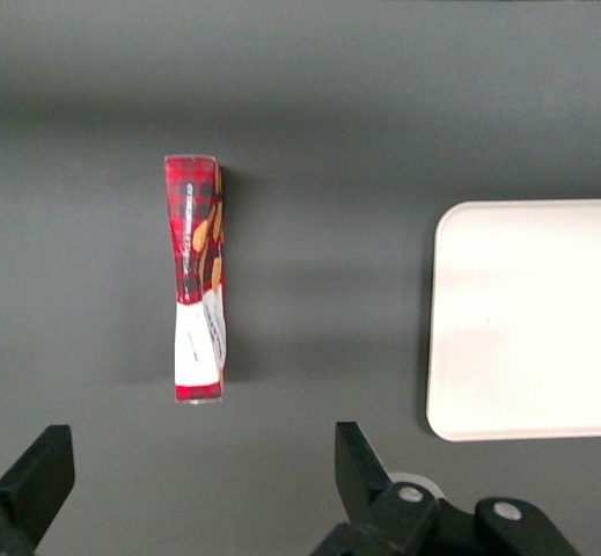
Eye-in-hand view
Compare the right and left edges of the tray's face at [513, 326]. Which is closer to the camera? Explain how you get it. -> Normal (right, down, forward): (0.18, 0.14, -0.97)
Result: left
